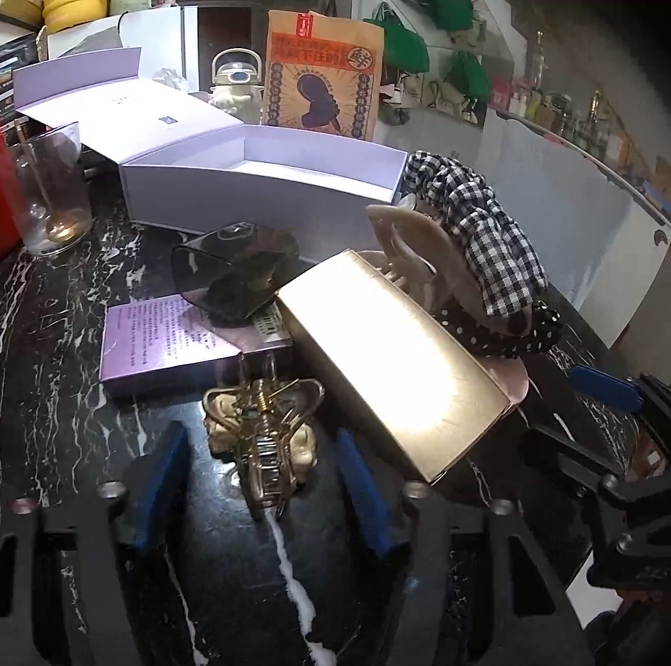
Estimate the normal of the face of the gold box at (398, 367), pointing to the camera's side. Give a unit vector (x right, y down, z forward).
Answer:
(0.01, -0.60, -0.80)
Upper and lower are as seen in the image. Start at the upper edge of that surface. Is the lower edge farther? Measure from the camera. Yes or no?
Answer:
no
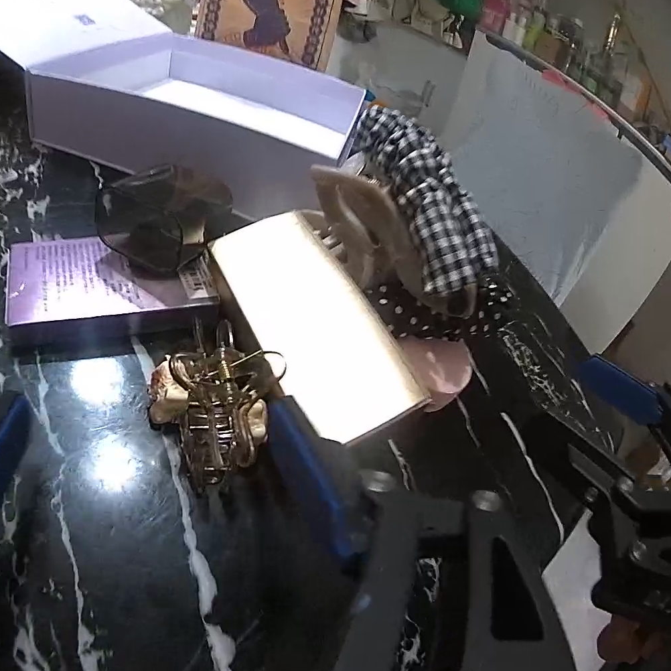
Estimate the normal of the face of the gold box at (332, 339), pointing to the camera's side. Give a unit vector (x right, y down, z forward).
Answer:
(0.17, -0.56, -0.81)
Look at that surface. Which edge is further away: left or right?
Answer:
right
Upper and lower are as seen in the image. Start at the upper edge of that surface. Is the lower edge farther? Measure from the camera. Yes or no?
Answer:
no
